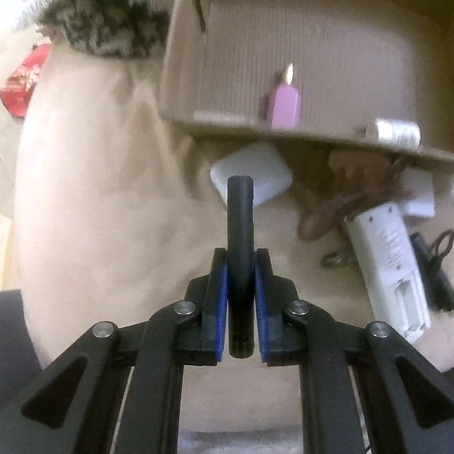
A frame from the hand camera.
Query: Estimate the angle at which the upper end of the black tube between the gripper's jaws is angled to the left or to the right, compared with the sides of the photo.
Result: 0 degrees
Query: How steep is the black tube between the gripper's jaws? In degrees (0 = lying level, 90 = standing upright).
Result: 4 degrees
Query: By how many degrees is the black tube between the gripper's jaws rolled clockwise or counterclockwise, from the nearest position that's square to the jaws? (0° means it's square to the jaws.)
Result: 0 degrees
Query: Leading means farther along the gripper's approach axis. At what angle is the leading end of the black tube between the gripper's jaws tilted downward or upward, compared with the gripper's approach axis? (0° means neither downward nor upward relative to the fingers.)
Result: Upward by 66 degrees
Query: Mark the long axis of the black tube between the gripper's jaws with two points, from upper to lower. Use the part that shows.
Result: <242, 176> and <240, 358>
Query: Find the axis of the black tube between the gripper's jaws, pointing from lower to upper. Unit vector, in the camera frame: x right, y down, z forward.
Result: (0.01, -1.00, 0.00)
